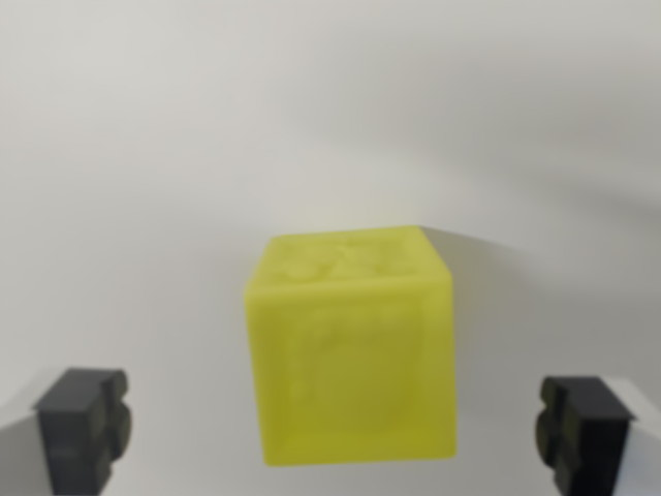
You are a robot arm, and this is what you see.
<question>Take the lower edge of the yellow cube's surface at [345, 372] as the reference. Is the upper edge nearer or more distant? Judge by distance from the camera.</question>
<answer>Nearer.</answer>
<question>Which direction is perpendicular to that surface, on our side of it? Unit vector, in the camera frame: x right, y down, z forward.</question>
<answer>[-0.02, 0.27, -0.96]</answer>
